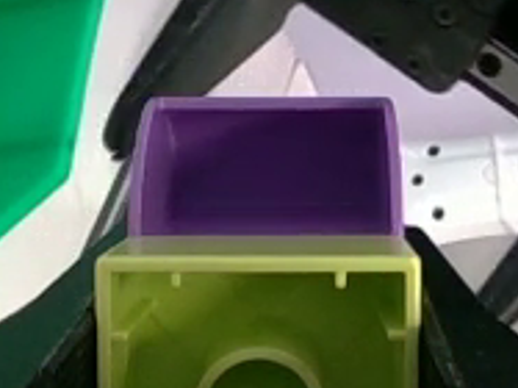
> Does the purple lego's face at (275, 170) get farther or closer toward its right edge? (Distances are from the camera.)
closer
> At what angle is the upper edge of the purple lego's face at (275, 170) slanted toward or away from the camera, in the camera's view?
away by 17 degrees
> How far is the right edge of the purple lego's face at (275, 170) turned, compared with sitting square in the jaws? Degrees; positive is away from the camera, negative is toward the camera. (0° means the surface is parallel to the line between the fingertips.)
-6
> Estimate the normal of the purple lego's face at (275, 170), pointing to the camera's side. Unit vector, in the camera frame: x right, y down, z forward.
(-0.15, -0.27, -0.95)
